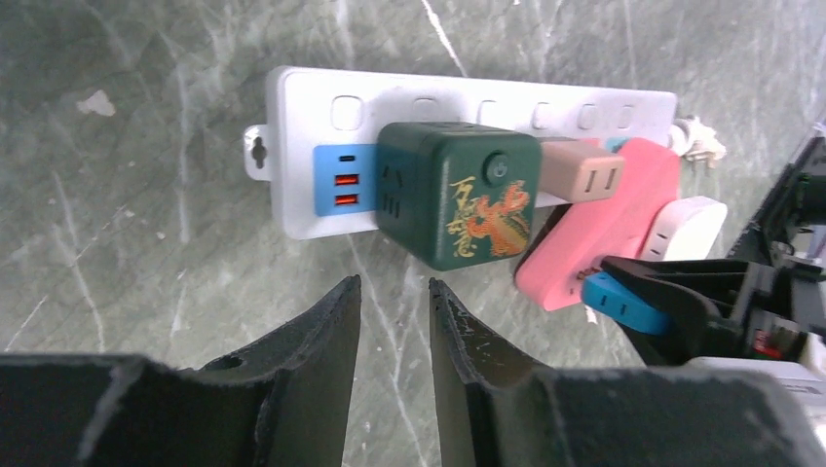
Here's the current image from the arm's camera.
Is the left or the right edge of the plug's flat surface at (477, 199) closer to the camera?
left
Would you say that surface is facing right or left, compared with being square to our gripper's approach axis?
right
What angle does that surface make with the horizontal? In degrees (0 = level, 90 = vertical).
11 deg
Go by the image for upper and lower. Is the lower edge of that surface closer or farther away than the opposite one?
farther away
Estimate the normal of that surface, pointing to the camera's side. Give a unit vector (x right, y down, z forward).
[0.49, 0.28, -0.82]
